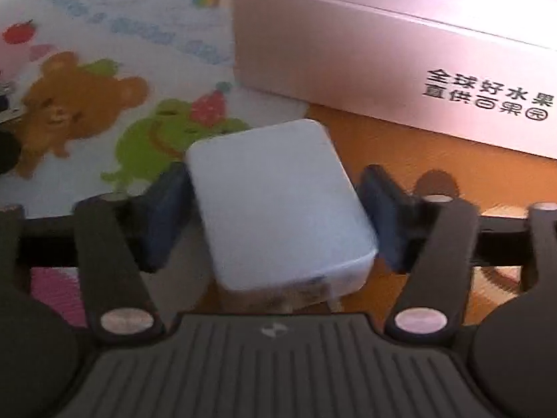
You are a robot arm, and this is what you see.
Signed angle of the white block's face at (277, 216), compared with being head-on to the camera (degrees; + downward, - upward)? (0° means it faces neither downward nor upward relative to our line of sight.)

-31

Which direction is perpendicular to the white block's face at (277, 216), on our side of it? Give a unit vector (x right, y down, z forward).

(-0.02, -0.53, -0.85)

